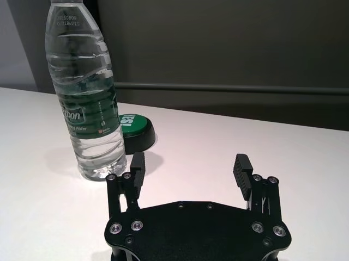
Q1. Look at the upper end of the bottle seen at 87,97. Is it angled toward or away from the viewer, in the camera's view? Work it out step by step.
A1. Ends: upper 69,0; lower 103,179
Axis, lower to upper (right, down, forward): [0.00, -0.89, -0.45]
Result: Toward the viewer

